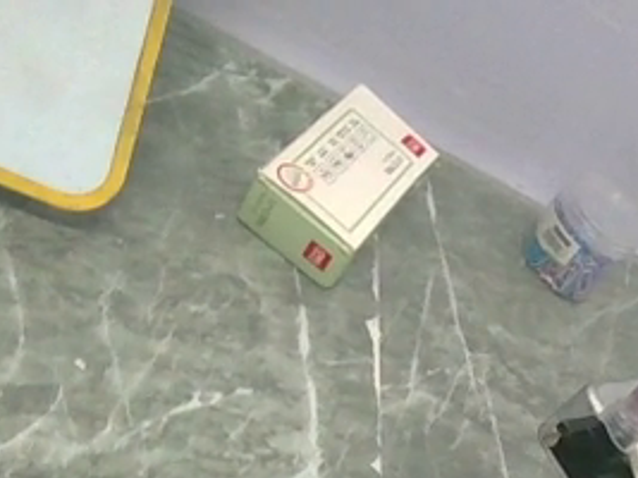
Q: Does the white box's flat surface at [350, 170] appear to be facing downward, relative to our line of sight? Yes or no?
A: no
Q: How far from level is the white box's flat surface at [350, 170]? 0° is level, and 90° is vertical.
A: 3°
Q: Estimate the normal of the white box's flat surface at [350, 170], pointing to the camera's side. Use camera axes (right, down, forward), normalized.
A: (0.42, -0.63, -0.65)
